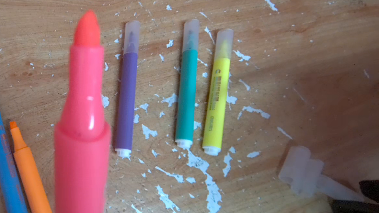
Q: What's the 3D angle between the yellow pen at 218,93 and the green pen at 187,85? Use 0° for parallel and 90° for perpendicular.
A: 6°
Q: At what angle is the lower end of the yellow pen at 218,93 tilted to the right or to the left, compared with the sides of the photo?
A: left by 7°
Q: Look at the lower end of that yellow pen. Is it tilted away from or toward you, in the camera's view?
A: toward
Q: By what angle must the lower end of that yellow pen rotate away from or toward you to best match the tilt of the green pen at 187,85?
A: turn it away from me by 4°
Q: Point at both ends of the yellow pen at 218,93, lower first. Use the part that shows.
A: 210,155 and 225,29
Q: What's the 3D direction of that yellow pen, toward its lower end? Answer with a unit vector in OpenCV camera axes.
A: [-0.14, 0.91, -0.39]
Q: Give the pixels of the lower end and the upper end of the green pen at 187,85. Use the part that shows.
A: 183,148 and 192,19
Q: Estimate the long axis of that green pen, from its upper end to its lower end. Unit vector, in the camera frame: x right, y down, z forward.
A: [-0.06, 0.94, -0.33]
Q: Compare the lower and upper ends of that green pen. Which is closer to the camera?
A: lower
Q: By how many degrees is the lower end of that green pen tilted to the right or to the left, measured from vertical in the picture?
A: left by 4°
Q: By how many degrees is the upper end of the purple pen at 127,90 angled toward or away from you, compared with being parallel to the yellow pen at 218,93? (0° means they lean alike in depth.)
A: toward by 4°
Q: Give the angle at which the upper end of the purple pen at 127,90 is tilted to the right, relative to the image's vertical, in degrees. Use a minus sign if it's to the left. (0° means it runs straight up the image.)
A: 4
